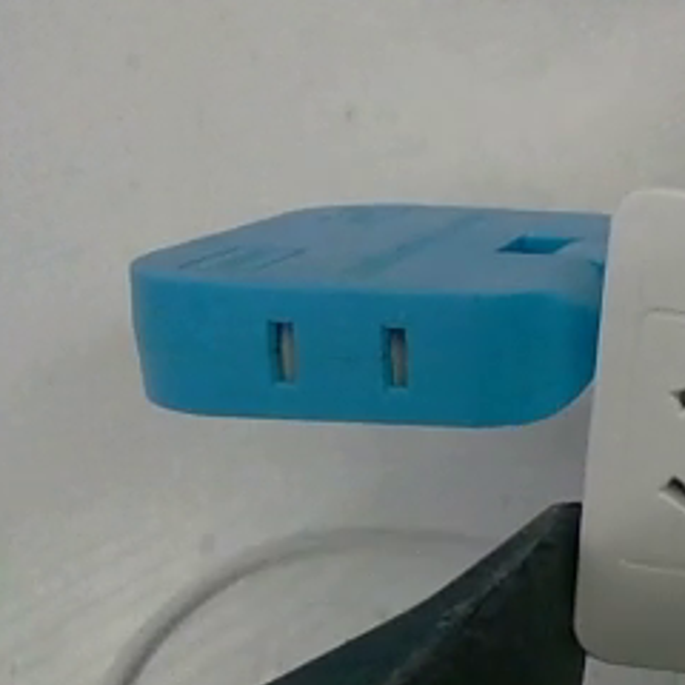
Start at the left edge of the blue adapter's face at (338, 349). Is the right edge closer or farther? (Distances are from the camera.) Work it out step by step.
Normal (right, down, forward): (-0.41, 0.20, -0.89)
Result: Closer
